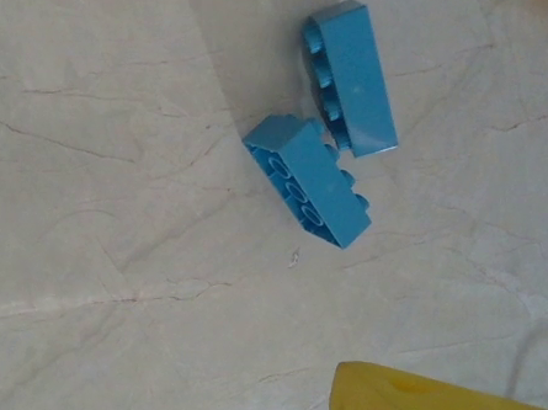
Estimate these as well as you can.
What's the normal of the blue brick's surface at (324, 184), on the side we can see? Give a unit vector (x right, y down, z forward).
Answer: [0.51, 0.27, -0.82]
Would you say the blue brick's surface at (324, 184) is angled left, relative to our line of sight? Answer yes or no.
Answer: no
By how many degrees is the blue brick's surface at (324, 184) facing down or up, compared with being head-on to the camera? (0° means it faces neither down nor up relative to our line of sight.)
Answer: down by 17°
